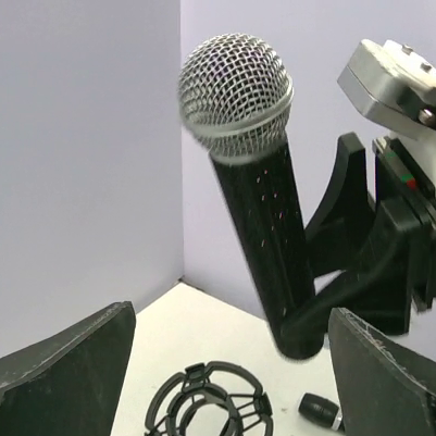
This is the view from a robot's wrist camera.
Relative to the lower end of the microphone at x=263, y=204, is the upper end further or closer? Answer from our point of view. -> closer
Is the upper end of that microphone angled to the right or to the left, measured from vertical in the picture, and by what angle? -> 15° to the left
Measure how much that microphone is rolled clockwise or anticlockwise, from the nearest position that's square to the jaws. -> 14° anticlockwise
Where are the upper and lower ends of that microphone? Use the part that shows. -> x=217, y=36 and x=305, y=359
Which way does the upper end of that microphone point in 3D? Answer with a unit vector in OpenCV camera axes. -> x=-0.28, y=-0.74, z=-0.61
